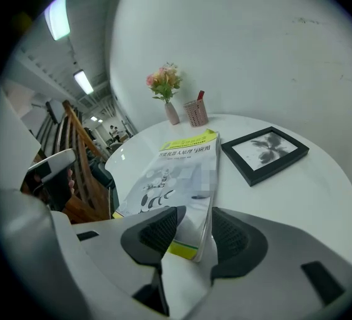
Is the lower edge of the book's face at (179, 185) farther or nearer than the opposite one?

nearer

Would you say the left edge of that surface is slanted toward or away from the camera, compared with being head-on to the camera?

away from the camera

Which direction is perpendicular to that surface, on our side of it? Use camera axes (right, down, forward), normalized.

x=-0.44, y=-0.73, z=-0.52

